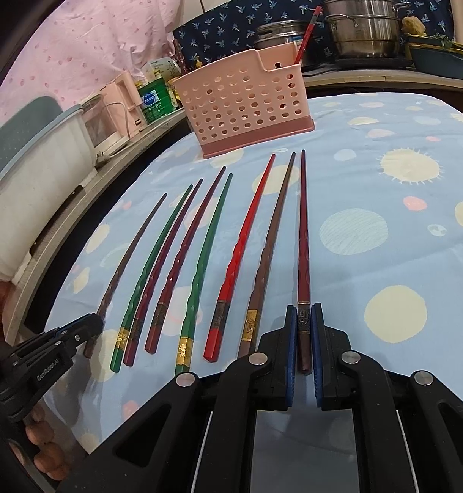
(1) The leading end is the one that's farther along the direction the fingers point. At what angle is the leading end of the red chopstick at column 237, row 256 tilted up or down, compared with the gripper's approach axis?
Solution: up by 36 degrees
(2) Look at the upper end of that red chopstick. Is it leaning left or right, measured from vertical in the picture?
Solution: right
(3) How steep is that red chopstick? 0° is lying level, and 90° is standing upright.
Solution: 0 degrees
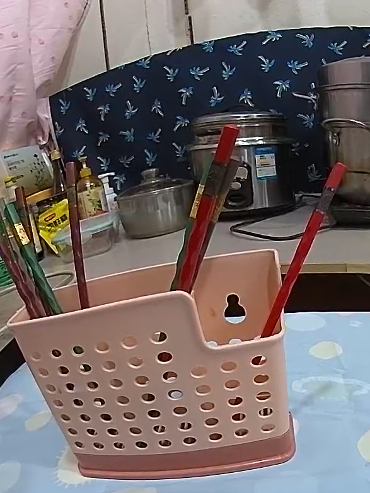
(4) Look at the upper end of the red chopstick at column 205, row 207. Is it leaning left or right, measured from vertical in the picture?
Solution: right
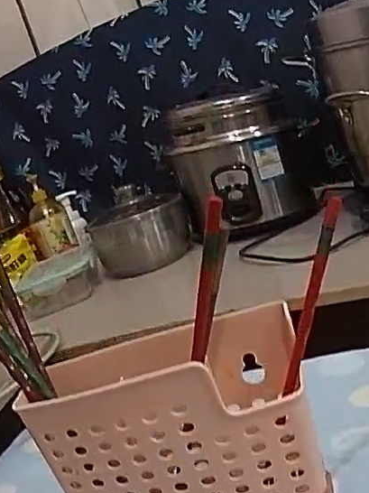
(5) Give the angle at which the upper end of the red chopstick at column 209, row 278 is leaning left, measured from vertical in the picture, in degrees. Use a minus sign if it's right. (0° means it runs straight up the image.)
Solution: -6
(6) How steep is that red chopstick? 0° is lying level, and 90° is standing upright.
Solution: 66 degrees
